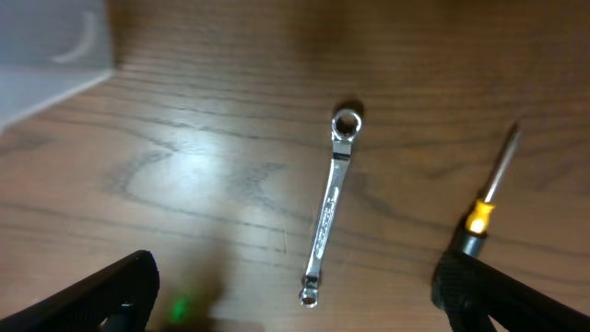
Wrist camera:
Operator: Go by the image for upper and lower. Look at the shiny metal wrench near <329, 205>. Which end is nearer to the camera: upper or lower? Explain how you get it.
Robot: Ends: lower <304, 306>; upper <352, 109>
Axis, upper to lower (right, down, forward): x=-0.13, y=0.86, z=0.50
Result: upper
